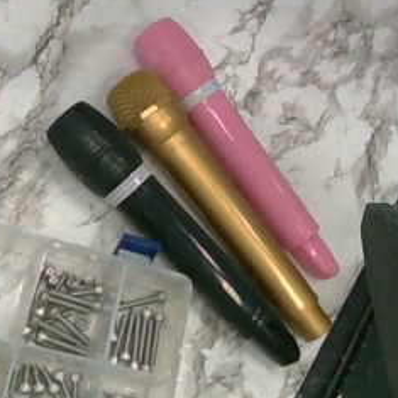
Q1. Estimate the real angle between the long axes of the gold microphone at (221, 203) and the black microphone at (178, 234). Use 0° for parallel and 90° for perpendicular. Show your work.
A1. Ends: lower (322, 335); upper (124, 77)
Axis, upper to lower (right, down, forward): (0.61, 0.79, 0.10)
Other ends: upper (62, 114); lower (297, 359)
Other axis, lower to upper: (-0.68, -0.72, -0.16)
Result: 7 degrees

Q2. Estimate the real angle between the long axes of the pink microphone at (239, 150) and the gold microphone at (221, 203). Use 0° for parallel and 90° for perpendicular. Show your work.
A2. Ends: upper (152, 23); lower (328, 279)
Axis, lower to upper (right, down, forward): (-0.57, -0.82, -0.07)
Other ends: upper (124, 77); lower (322, 335)
Other axis, lower to upper: (-0.61, -0.79, -0.10)
Result: 3 degrees

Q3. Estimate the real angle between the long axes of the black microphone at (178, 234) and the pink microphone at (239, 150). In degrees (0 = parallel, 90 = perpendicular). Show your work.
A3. Ends: lower (297, 359); upper (62, 114)
Axis, upper to lower (right, down, forward): (0.68, 0.72, 0.16)
Other ends: upper (152, 23); lower (328, 279)
Other axis, lower to upper: (-0.57, -0.82, -0.07)
Result: 10 degrees

